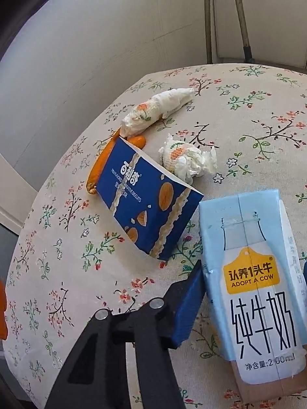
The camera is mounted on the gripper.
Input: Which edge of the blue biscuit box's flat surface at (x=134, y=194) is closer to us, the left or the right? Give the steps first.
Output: Normal (right, down, forward): x=-0.69, y=-0.11, z=-0.71
Result: right
